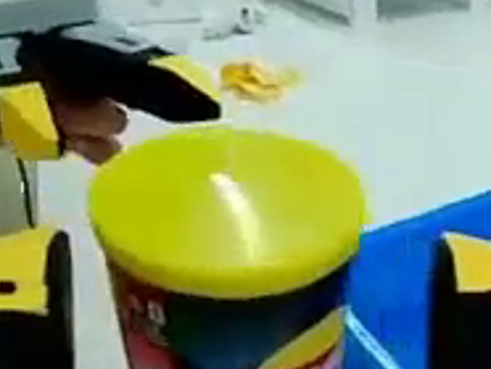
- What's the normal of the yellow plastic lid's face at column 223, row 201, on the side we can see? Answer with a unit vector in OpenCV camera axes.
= (0.02, -0.81, -0.59)
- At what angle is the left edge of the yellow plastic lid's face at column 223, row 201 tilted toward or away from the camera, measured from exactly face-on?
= 0 deg
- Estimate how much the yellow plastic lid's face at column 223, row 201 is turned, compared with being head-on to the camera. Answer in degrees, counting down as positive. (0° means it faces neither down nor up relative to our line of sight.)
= -52
